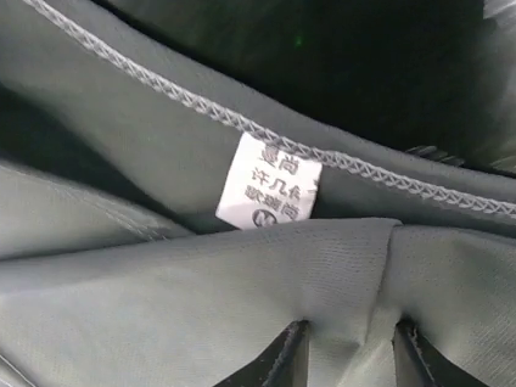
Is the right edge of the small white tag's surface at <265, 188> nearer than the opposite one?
yep
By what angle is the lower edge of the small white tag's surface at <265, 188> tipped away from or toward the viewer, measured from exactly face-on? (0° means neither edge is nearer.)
away by 28 degrees
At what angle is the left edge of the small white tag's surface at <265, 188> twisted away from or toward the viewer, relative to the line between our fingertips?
away by 11 degrees
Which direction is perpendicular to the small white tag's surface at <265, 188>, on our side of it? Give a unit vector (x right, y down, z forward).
[-0.35, 0.46, -0.82]
